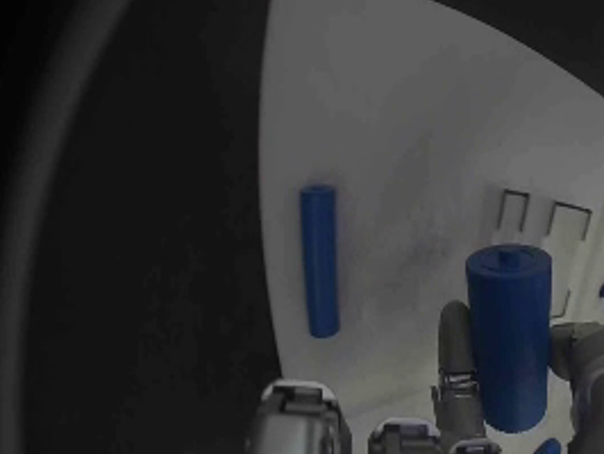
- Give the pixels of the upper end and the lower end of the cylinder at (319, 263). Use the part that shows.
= (318, 186) and (324, 337)
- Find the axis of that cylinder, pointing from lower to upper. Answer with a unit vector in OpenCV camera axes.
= x=-0.06, y=-0.97, z=-0.23
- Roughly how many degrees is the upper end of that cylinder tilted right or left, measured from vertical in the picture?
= 2° left.
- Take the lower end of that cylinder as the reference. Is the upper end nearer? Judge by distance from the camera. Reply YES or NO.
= YES
